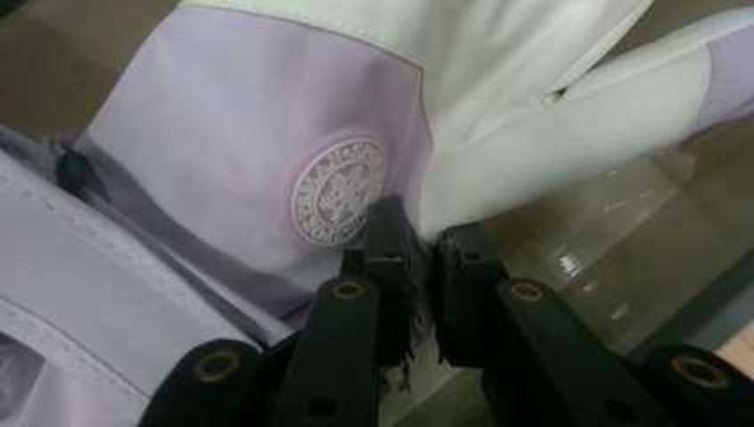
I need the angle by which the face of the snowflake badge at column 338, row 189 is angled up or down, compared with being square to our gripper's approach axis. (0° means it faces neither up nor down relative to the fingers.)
12° down
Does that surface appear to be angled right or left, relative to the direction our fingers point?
Right
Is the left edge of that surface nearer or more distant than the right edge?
Nearer
